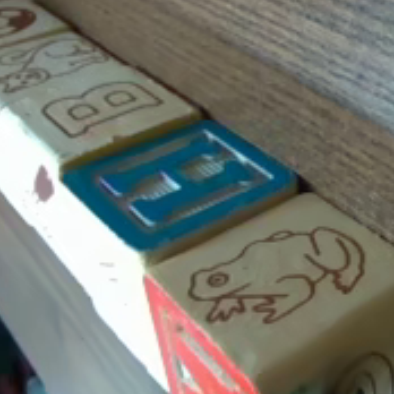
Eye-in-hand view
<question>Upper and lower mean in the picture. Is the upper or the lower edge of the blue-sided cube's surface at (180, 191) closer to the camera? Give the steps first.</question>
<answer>Normal (right, down, forward): [-0.17, -0.82, -0.55]
Result: lower</answer>
